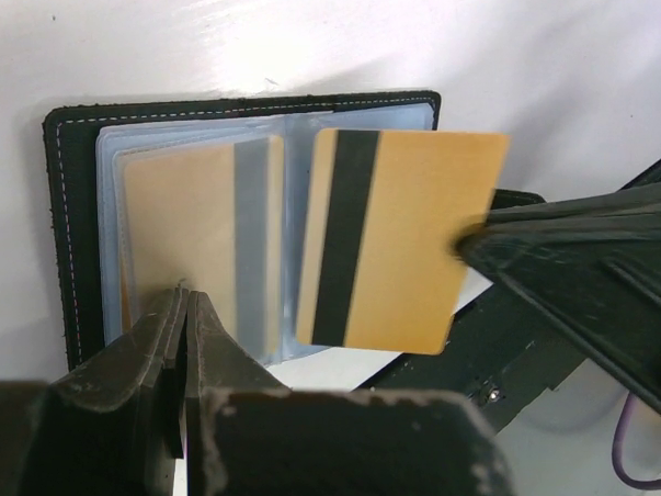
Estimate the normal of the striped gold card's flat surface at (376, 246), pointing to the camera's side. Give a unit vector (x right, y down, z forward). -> [0.04, 0.41, -0.91]
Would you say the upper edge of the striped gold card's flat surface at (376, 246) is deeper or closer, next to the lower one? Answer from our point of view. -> closer
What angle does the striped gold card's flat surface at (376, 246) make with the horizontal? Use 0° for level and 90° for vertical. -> 41°
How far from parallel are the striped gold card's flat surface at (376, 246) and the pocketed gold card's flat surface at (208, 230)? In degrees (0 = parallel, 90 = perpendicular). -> 41°
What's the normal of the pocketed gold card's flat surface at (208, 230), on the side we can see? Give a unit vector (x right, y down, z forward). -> [0.68, 0.31, -0.66]
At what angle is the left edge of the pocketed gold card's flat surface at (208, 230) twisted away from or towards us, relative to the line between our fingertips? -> towards by 30°
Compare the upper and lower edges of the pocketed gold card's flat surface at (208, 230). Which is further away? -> lower
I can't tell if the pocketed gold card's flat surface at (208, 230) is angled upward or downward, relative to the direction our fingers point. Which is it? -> up
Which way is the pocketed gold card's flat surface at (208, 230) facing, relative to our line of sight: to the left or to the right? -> right
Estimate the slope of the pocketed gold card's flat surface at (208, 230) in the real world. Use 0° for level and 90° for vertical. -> 0°
